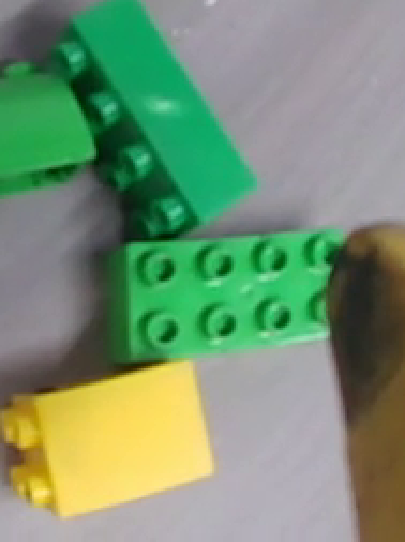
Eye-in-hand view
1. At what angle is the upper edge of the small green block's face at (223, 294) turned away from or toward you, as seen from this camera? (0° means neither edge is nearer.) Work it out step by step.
Normal (right, down, forward): (0.36, -0.14, -0.92)
Result: away by 7 degrees
